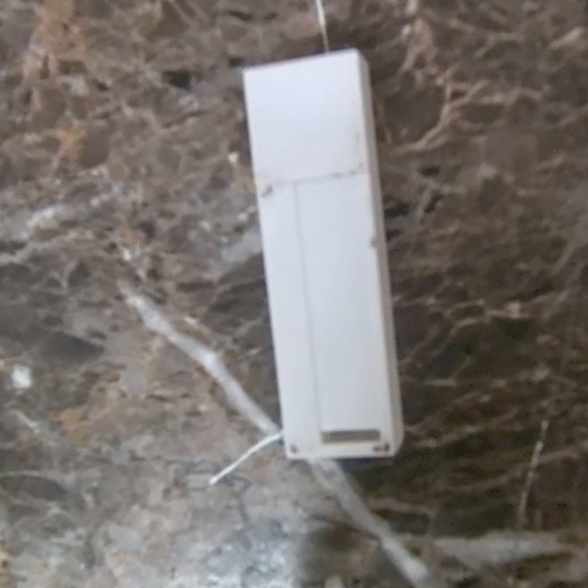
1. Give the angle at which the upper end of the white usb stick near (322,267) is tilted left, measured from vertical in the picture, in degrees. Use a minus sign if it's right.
7
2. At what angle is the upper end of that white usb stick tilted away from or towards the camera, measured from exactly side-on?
0 degrees
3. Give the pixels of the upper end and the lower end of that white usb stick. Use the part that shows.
(295,56) and (348,462)
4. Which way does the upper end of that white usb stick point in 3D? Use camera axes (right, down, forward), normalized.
x=-0.14, y=-0.99, z=-0.03
